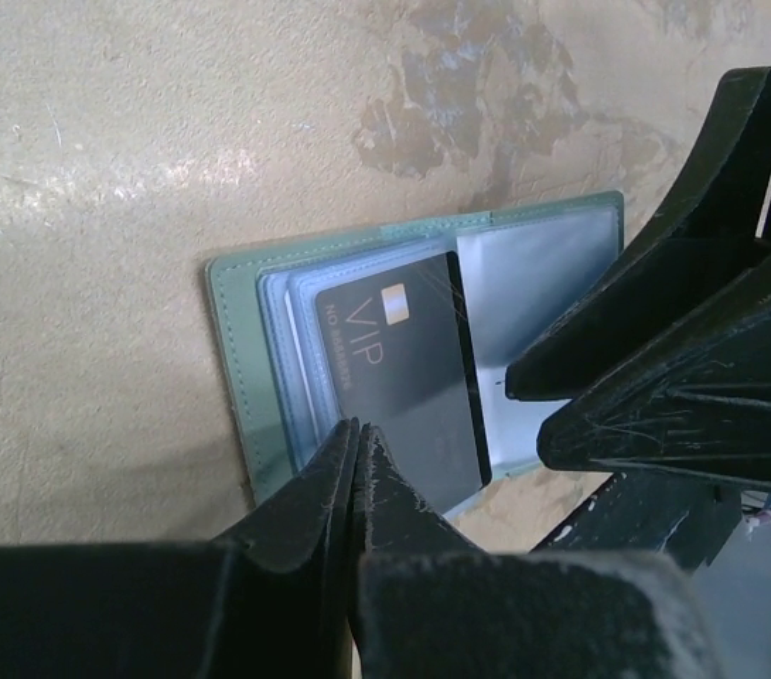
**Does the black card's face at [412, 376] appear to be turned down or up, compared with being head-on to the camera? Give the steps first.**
Normal (right, down, forward): [0.59, 0.10, -0.80]
Result: Down

